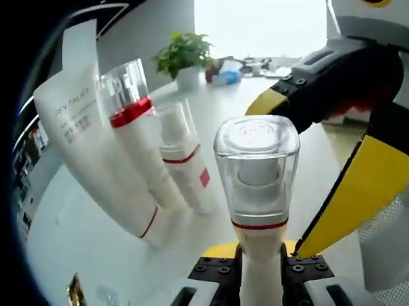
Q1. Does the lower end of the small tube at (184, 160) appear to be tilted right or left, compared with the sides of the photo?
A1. right

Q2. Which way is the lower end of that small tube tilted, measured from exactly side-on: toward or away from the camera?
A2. away

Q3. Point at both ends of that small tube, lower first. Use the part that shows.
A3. (207, 214) and (168, 103)

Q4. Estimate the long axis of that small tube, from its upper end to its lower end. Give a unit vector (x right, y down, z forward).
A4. [0.25, 0.86, 0.45]

